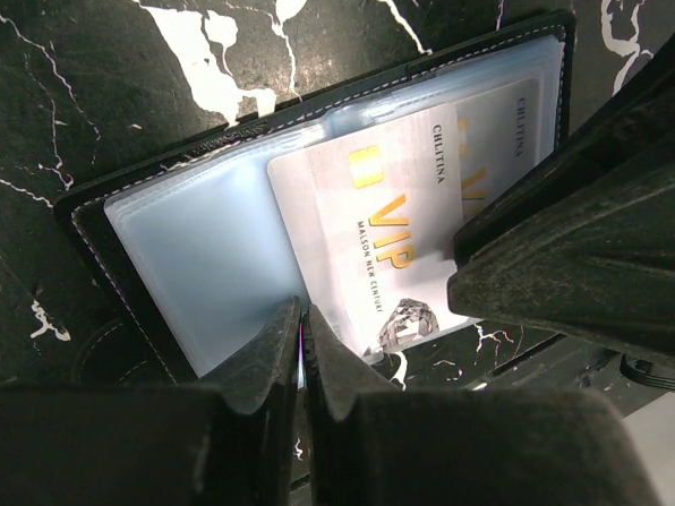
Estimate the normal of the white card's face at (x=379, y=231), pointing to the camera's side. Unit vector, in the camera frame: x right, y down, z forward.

x=0.31, y=0.48, z=-0.82

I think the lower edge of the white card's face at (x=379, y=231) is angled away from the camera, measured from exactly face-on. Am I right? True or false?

true

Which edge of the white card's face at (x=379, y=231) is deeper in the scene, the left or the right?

right

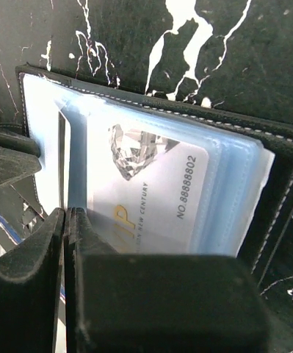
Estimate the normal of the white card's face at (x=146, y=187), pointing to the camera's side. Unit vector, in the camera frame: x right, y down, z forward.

x=-0.55, y=0.33, z=-0.77

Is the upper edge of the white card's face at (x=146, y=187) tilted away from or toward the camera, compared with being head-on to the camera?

toward

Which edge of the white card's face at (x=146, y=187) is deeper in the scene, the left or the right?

left

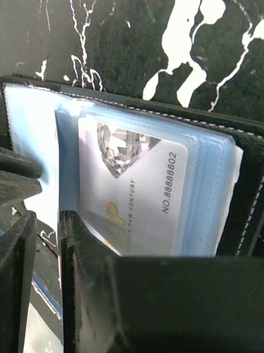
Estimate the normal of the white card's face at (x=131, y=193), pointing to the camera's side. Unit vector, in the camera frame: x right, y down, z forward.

x=-0.65, y=0.31, z=-0.69

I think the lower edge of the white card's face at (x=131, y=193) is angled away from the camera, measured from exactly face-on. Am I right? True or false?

true

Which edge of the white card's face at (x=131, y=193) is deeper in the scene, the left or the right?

left

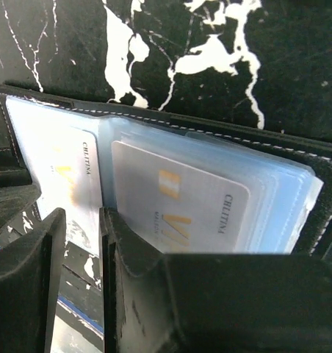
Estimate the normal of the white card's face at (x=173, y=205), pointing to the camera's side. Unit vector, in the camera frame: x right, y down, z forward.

x=-0.50, y=0.46, z=-0.73

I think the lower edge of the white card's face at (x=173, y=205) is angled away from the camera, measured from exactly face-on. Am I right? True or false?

true

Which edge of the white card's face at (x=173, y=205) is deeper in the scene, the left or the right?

left

